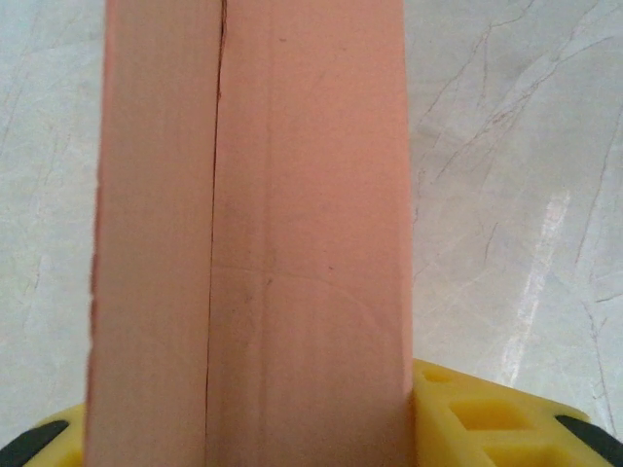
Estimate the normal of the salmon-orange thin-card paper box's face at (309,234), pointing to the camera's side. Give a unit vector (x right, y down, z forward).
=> [0.05, -0.12, -0.99]
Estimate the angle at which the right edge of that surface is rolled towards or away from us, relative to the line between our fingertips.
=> 2 degrees away.
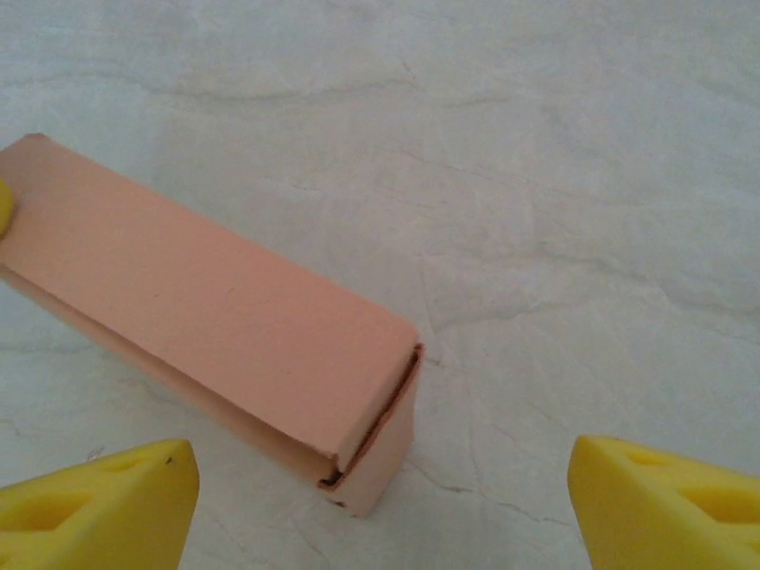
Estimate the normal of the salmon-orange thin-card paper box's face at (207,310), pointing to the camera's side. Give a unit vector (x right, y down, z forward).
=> [-0.02, -0.48, -0.88]
